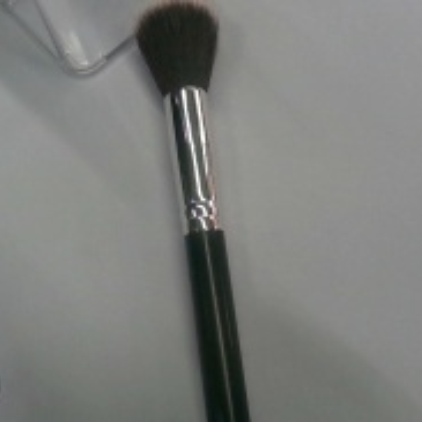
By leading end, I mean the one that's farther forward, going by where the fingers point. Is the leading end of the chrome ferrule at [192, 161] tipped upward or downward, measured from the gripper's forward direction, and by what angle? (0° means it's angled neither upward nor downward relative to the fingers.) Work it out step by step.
Ends: upper [184, 88]; lower [200, 231]
Axis, lower to upper (right, down, forward): (-0.11, -0.94, 0.31)
Fingers: (-0.04, -0.18, 0.98)
Result: 61 degrees upward

